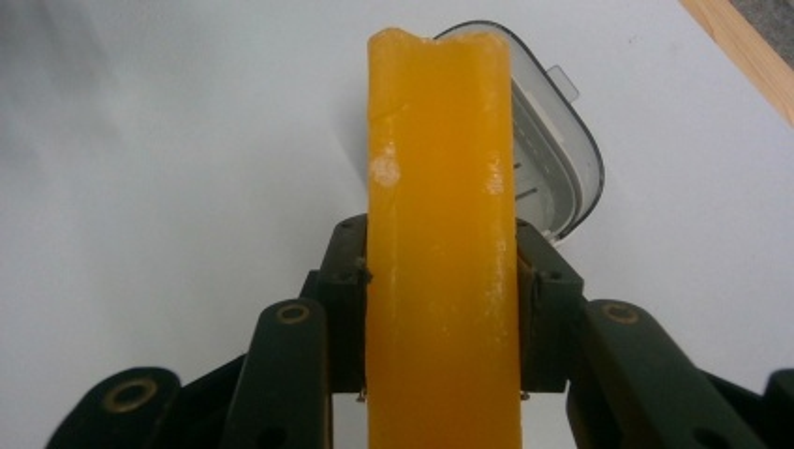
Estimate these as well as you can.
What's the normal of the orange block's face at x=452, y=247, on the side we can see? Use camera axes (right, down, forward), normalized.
[-0.03, -0.12, -0.99]
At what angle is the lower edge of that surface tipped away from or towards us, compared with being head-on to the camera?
Towards us by 3°.
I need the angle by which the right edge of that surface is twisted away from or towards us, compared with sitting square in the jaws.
Towards us by 2°.
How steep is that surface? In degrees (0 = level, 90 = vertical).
10°.
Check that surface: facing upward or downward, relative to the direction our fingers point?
Upward.
